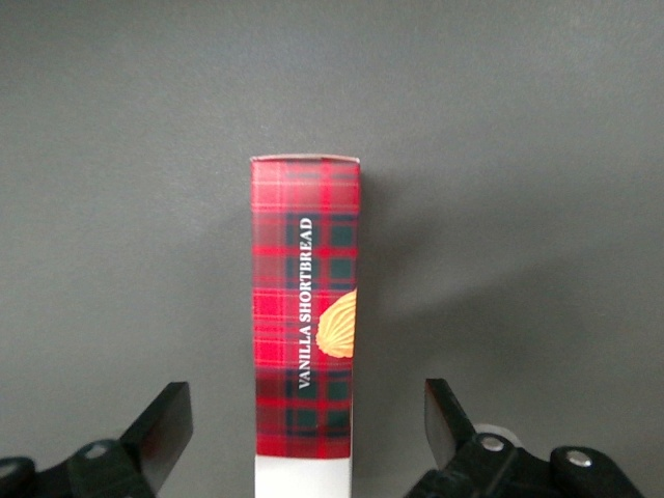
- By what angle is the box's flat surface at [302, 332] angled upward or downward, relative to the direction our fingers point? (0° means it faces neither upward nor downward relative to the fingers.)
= 0°
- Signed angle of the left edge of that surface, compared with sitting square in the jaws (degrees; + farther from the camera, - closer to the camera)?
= 1
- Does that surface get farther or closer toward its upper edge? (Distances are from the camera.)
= closer
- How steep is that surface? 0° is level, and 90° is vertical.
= 1°
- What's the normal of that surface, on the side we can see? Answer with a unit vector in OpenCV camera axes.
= (-0.02, 0.16, -0.99)
